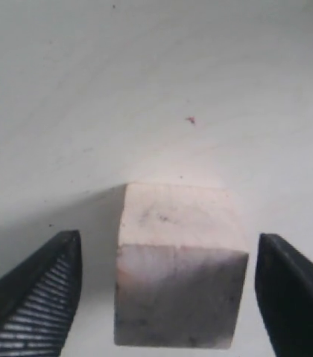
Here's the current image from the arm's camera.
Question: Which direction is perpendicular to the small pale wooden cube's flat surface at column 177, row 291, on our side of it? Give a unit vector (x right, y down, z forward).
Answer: [0.02, 0.38, -0.92]

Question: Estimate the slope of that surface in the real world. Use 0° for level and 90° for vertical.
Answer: 3 degrees

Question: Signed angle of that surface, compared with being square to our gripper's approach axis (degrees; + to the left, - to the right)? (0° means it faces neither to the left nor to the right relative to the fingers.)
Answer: -3

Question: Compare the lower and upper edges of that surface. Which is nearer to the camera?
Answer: upper

